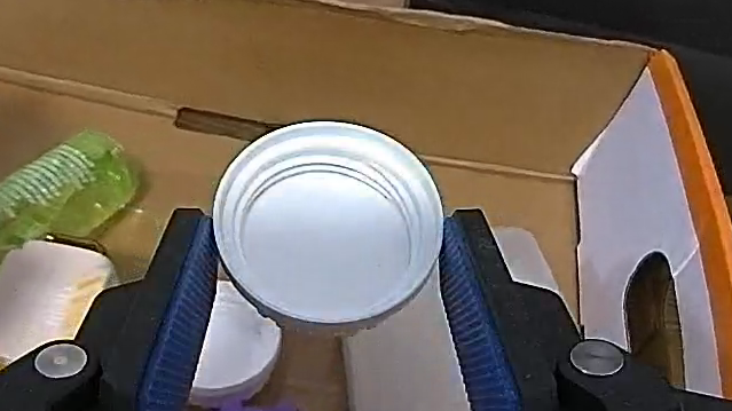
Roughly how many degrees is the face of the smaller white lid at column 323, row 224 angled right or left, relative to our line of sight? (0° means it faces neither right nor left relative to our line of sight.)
1 deg right

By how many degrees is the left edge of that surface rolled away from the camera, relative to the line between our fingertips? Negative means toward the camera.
-1

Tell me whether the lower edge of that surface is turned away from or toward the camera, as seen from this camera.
Toward the camera

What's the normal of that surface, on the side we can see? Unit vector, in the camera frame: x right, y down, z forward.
(0.07, -0.44, -0.90)

